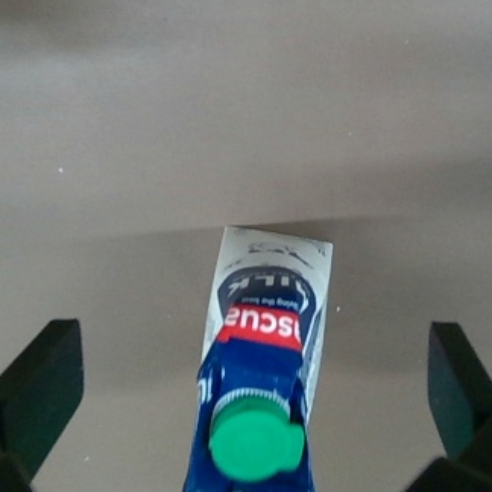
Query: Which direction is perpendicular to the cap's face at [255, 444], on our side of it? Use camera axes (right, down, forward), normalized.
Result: x=0.03, y=0.35, z=-0.93
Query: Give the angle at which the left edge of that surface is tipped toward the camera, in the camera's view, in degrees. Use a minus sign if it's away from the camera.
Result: 4
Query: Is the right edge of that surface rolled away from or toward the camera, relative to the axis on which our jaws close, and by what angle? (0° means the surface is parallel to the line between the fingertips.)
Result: Away by 6 degrees
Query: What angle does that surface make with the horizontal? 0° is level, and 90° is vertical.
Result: 6 degrees
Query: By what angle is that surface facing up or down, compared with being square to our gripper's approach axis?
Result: Down by 5 degrees
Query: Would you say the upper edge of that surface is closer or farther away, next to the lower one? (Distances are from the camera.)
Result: Closer
